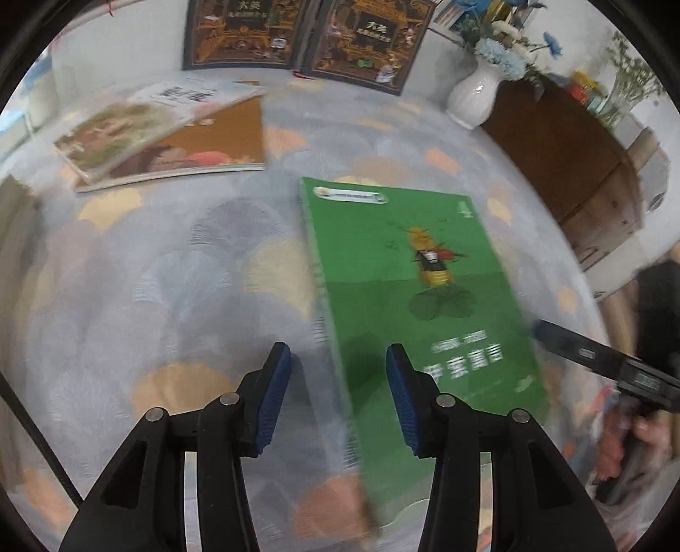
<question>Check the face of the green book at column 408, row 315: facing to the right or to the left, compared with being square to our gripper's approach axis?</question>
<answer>to the right</answer>
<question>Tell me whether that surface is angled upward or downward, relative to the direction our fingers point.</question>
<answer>upward</answer>
